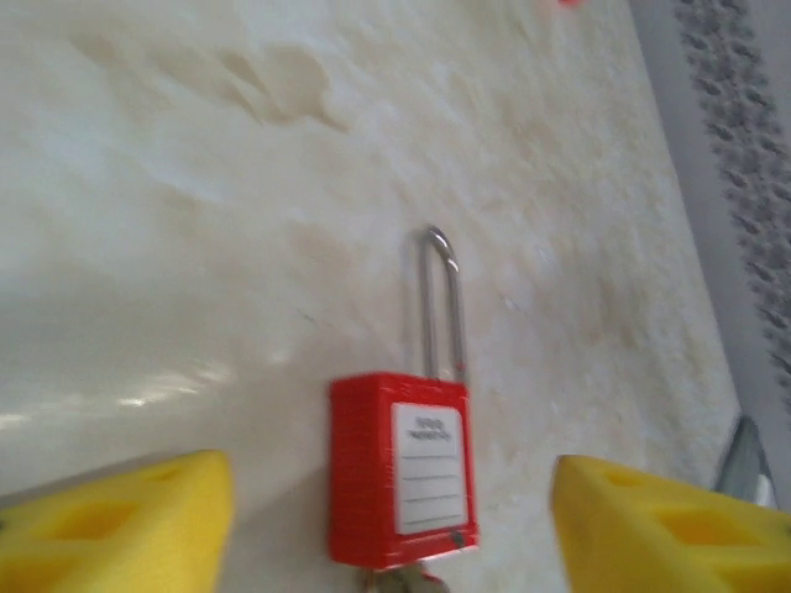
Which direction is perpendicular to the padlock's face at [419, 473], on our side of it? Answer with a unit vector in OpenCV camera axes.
(0.71, -0.24, -0.66)
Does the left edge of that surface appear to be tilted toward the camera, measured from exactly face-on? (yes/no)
Yes
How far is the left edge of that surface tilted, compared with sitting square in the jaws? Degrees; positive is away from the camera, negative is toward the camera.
-45
